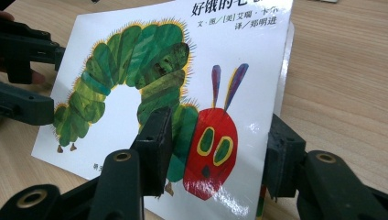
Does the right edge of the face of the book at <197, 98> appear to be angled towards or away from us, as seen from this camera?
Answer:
Towards
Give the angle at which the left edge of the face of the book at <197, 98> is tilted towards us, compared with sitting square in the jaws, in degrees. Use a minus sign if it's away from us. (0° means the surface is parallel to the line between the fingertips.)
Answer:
-28
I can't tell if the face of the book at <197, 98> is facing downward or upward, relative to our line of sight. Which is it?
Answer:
Up
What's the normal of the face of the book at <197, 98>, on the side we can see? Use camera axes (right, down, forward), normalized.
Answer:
x=-0.46, y=-0.17, z=-0.87
